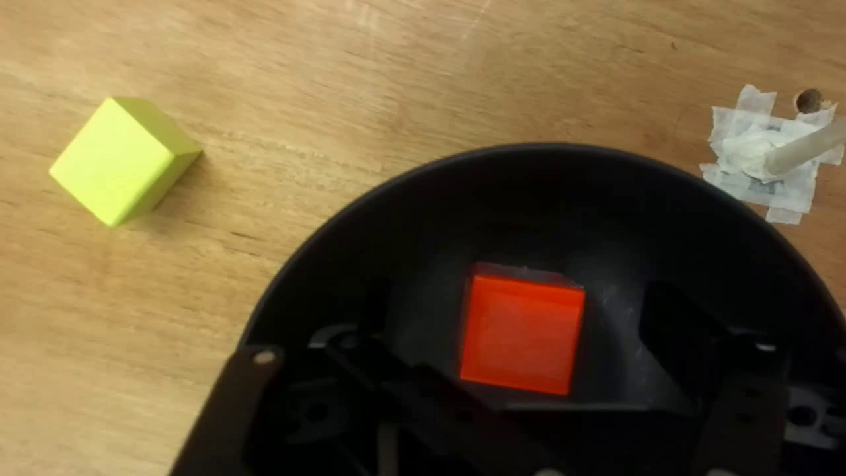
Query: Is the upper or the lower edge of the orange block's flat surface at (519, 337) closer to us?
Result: upper
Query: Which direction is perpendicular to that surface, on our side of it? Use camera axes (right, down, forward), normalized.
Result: (-0.02, 0.13, -0.99)
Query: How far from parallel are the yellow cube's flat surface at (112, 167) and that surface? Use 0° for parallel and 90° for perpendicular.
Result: 1°
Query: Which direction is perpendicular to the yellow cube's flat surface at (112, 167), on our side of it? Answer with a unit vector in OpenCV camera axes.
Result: (-0.03, 0.12, -0.99)
